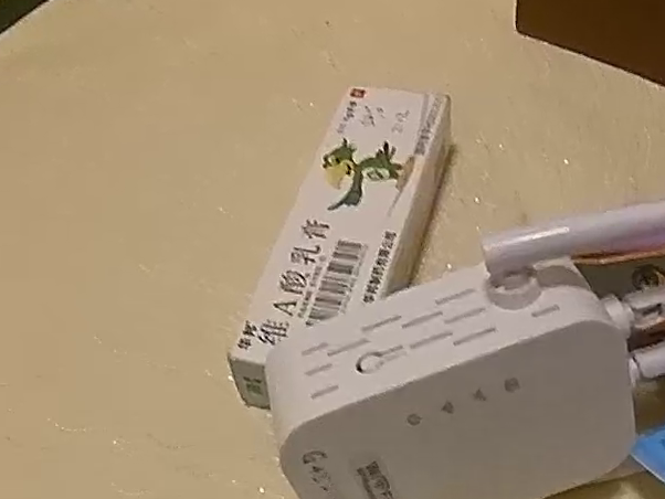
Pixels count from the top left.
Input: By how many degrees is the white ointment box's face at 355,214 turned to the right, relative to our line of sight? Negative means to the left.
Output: -4
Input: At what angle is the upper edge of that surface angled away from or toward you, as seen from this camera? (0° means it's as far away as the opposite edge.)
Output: 42 degrees away from me
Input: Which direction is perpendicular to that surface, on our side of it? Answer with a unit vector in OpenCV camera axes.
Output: [-0.08, -0.64, -0.77]
